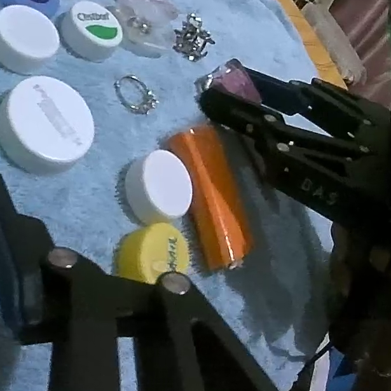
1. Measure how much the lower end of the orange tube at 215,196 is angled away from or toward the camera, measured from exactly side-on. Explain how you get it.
Ends: lower 228,269; upper 196,124
Axis, upper to lower (right, down, forward): (0.26, 0.95, -0.15)
Result: Toward by 8 degrees
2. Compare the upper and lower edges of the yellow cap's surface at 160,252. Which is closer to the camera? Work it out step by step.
Normal (right, down, forward): (0.69, -0.36, -0.63)
Result: Lower
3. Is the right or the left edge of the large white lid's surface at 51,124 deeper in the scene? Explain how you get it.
Normal (right, down, forward): (0.71, -0.32, -0.63)
Result: Right
